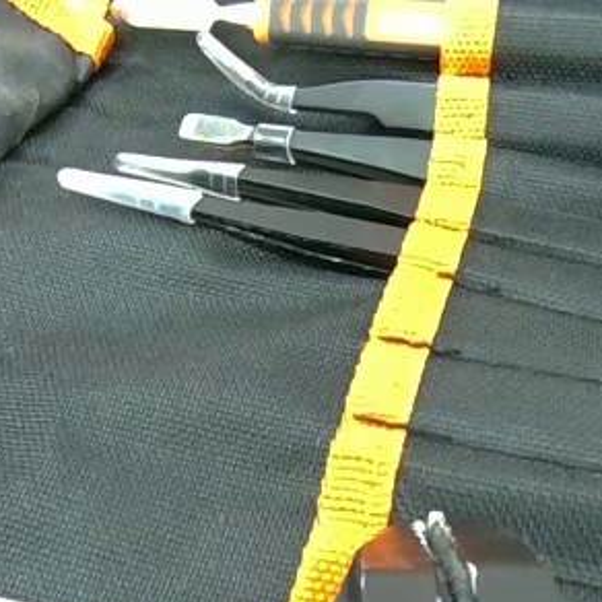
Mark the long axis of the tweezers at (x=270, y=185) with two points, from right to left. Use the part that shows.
(x=418, y=208) and (x=116, y=162)
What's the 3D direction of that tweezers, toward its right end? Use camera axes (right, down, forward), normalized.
x=0.94, y=0.16, z=-0.31
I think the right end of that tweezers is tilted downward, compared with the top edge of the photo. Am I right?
yes
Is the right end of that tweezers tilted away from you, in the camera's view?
no
